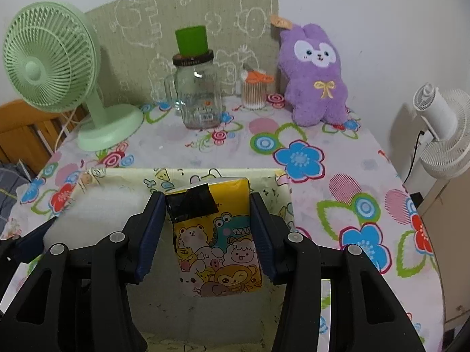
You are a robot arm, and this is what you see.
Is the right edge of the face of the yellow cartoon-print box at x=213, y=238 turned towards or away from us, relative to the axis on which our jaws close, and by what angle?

10 degrees towards us.

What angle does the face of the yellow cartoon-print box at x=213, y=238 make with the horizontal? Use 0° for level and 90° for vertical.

44 degrees.

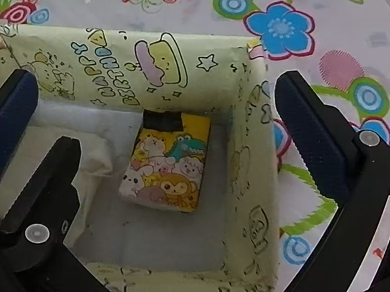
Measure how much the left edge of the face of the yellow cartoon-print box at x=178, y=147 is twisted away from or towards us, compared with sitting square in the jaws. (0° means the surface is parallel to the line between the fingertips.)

1 degree towards us.

